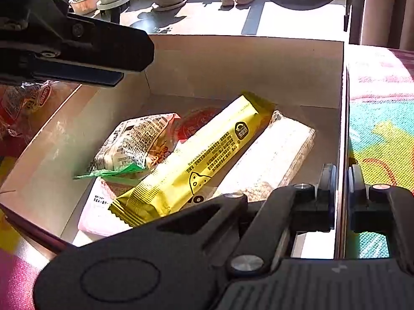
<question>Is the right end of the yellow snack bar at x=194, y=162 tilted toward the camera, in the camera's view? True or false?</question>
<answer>false</answer>
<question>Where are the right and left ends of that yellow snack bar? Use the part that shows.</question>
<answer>x=267, y=98 and x=124, y=228</answer>
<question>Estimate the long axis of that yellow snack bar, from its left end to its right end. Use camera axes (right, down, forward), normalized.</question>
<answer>(0.62, -0.55, 0.56)</answer>
